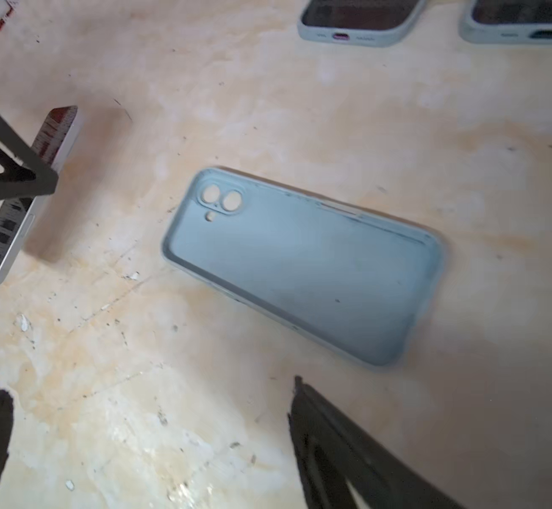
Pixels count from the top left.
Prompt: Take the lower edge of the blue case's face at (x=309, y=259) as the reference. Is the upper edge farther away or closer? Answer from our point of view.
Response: farther away

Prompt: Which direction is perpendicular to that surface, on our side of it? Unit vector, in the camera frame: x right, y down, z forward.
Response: [-0.06, -0.31, -0.95]

